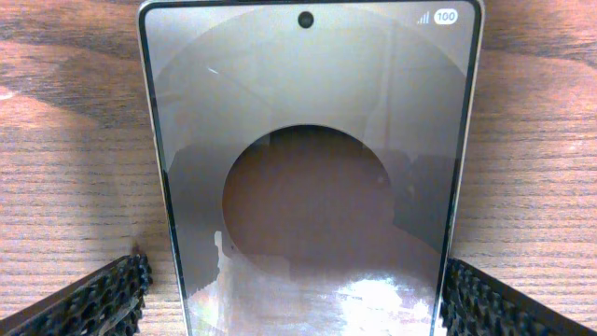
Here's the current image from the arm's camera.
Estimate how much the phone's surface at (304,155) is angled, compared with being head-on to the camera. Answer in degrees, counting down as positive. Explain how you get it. Normal (right, down, forward): x=-0.03, y=0.34, z=-0.94
Result: 17
